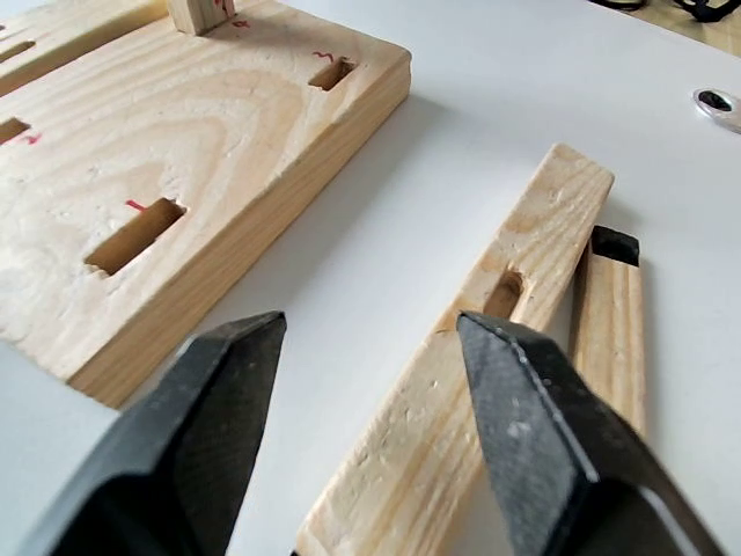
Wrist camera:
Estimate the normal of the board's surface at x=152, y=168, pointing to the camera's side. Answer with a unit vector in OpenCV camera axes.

(0.06, -0.53, -0.84)

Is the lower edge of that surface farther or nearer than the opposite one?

nearer

